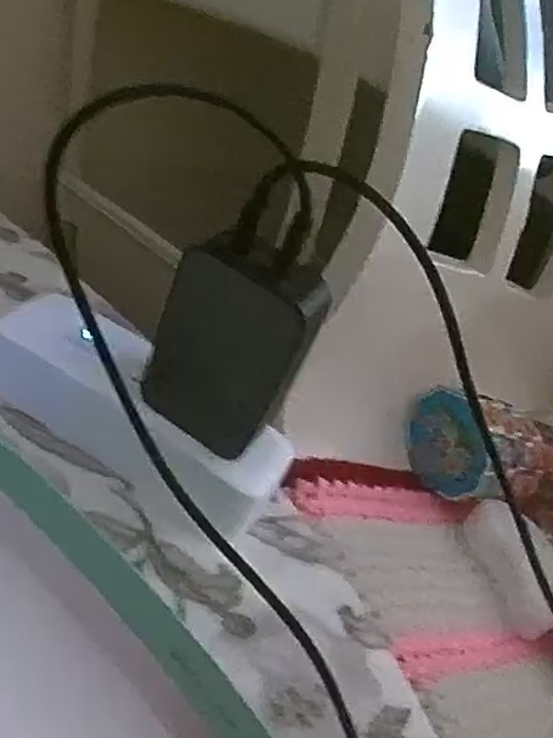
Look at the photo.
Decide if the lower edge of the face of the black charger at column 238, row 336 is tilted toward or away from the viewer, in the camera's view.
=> away
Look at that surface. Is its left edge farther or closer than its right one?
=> farther
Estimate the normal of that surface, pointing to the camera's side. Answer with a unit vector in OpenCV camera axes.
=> x=-0.27, y=0.37, z=-0.89
